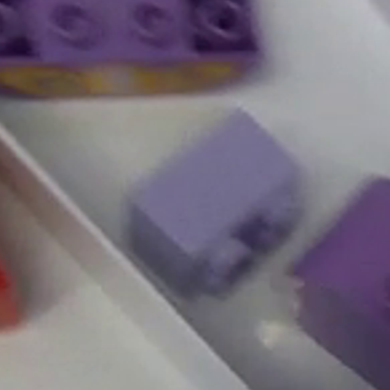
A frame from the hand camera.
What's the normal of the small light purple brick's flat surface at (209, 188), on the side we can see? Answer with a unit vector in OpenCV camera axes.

x=0.06, y=-0.37, z=-0.93

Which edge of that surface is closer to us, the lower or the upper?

lower

